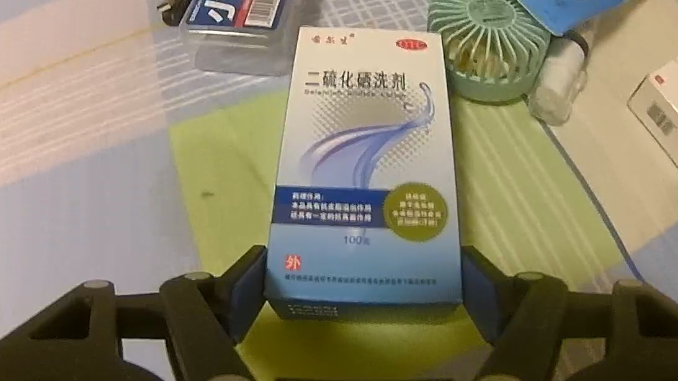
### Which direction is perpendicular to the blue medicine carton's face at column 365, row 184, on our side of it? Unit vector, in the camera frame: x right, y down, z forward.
x=-0.03, y=-0.43, z=-0.90

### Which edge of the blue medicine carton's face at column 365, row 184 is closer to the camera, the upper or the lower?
the lower edge

